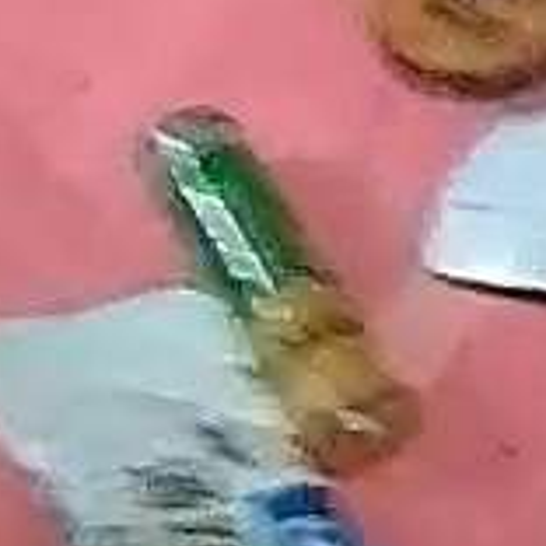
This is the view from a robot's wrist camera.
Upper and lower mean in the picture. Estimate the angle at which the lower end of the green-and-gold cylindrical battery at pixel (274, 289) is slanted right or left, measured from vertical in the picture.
Right by 30 degrees
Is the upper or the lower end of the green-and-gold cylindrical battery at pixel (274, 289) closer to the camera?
Lower
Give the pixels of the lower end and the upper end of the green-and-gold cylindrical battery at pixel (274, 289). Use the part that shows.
(376, 464) and (174, 113)
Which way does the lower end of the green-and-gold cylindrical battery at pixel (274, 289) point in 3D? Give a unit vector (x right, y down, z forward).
(0.37, 0.63, -0.68)
